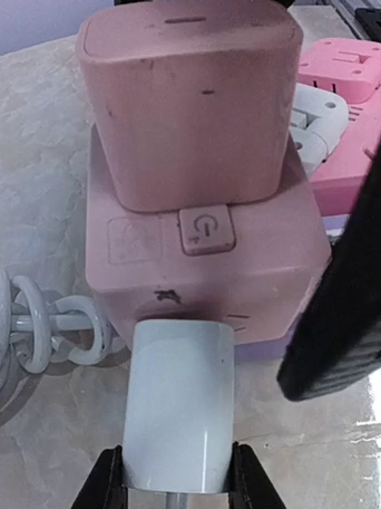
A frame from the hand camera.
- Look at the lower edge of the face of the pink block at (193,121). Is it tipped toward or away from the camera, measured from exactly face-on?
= Away from the camera
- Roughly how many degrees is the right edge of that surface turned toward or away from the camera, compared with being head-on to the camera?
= 5° away from the camera
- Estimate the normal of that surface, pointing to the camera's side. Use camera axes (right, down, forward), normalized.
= [0.06, 0.78, -0.62]
